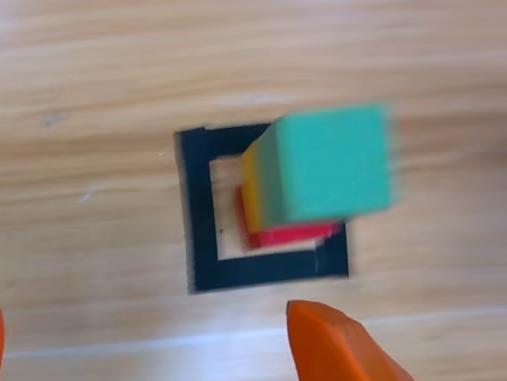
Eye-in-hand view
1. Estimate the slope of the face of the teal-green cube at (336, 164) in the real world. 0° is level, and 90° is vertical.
1°
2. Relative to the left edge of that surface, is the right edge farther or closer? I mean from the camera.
farther
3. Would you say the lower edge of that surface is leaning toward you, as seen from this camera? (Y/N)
Y
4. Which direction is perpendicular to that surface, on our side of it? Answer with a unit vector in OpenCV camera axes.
(0.25, -0.17, -0.95)
